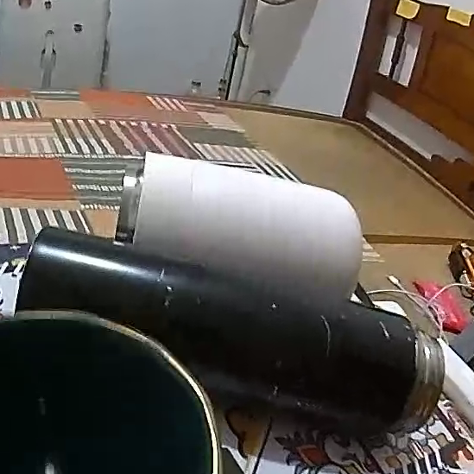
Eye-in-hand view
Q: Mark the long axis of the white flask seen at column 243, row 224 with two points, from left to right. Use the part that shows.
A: column 121, row 192 and column 362, row 261
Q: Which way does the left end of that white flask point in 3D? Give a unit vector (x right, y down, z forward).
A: [-0.95, -0.25, -0.17]
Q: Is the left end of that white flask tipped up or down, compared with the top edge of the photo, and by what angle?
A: up by 16°
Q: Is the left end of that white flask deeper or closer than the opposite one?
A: closer
